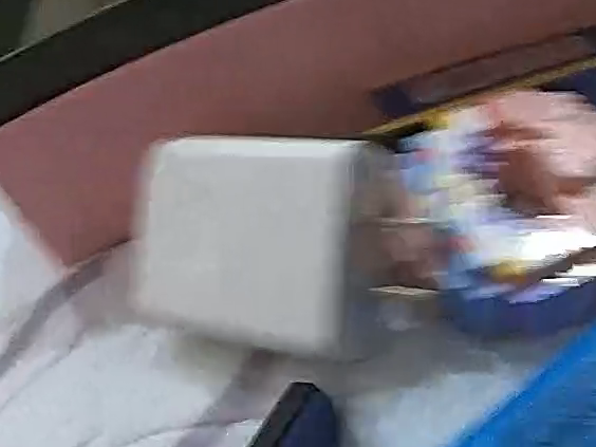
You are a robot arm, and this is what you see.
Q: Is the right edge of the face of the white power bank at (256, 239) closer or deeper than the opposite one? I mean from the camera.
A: Closer
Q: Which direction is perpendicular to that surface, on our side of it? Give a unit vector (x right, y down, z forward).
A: (-0.52, -0.04, -0.85)
